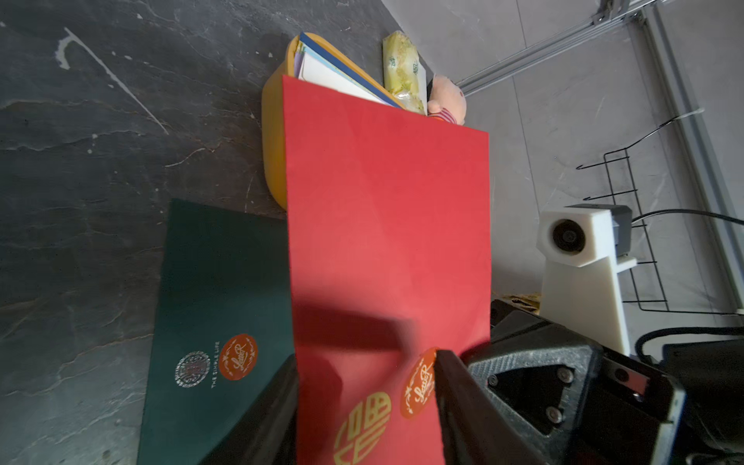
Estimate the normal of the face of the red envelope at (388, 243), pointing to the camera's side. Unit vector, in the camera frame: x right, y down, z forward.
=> x=0.52, y=0.03, z=-0.85
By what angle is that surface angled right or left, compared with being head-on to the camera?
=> right by 35°
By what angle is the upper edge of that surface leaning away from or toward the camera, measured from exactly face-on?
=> toward by 4°
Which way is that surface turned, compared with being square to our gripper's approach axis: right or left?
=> right
